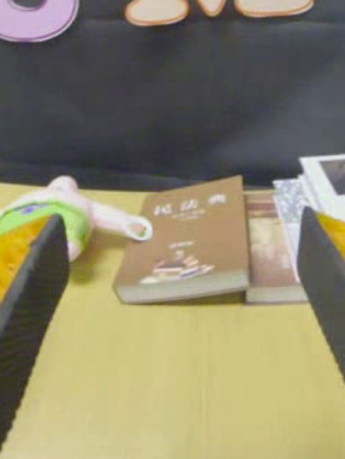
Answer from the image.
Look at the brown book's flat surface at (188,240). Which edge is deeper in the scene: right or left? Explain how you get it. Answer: Normal (right, down, forward): [-0.29, -0.80, -0.53]
Result: the left edge
